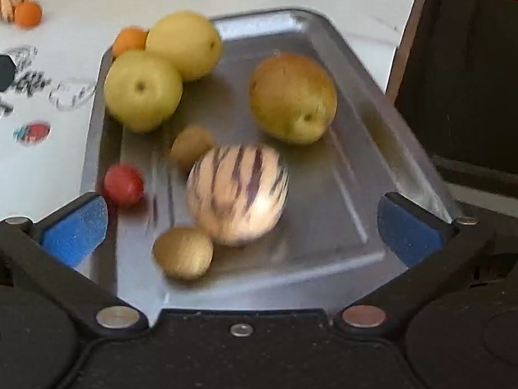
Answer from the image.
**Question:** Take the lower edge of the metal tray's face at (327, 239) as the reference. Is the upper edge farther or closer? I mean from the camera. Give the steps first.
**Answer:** Normal (right, down, forward): (-0.06, -0.63, -0.77)
Result: farther

